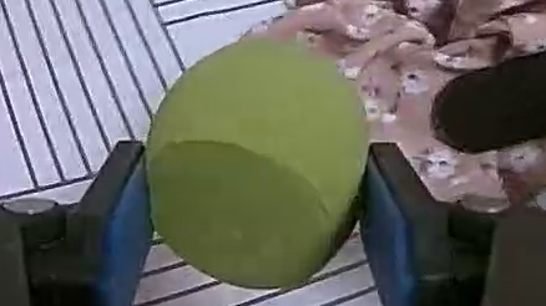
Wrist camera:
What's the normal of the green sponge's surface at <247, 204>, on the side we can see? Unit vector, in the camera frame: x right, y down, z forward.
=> x=-0.21, y=0.47, z=-0.86
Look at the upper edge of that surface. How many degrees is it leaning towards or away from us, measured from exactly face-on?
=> 32° towards
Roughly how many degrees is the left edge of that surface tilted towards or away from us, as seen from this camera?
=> 16° away
